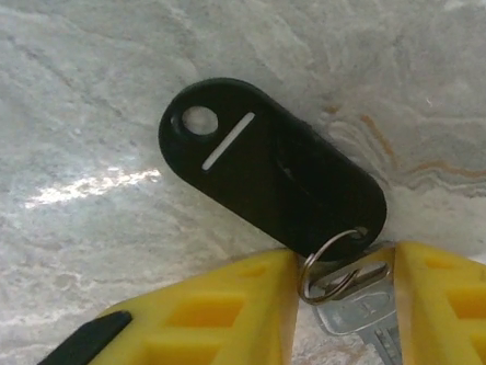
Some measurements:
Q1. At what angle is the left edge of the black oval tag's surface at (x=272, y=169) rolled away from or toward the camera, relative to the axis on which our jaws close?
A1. 8° toward.

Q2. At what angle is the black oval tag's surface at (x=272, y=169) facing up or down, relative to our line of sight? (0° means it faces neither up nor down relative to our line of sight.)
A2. 28° down.

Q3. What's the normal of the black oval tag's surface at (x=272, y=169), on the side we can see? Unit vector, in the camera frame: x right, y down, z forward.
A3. (-0.06, 0.49, -0.87)

